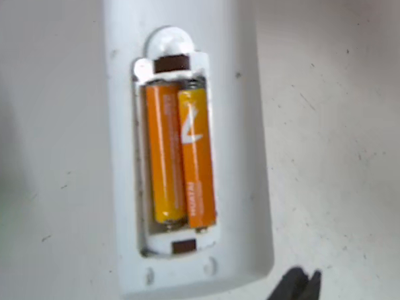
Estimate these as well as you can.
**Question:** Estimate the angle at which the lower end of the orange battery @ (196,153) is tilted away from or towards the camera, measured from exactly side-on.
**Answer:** 1° away

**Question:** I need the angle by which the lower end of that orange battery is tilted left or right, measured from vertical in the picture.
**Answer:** 4° right

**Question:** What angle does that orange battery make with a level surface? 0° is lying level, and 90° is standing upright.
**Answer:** 31°

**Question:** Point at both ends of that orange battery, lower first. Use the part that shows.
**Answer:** (202,228) and (191,81)

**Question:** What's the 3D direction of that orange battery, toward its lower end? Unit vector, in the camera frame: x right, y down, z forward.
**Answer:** x=0.12, y=0.99, z=0.01

